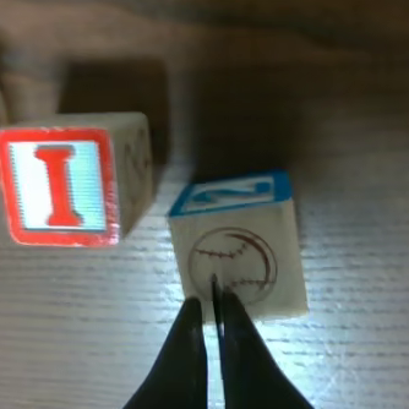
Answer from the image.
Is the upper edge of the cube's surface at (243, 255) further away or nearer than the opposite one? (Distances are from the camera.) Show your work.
Normal (right, down, forward): [-0.06, 0.24, -0.97]
Result: nearer
